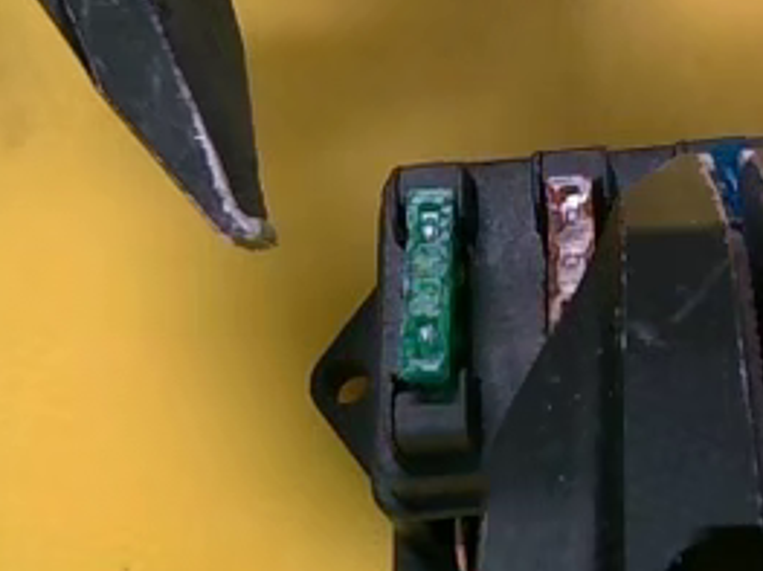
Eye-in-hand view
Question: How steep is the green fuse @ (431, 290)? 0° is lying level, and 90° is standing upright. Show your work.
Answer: Ends: upper (430, 189); lower (431, 393)
Axis, lower to upper (right, down, forward): x=0.00, y=-0.91, z=0.42
Up: x=-0.25, y=-0.38, z=-0.89
Result: 2 degrees

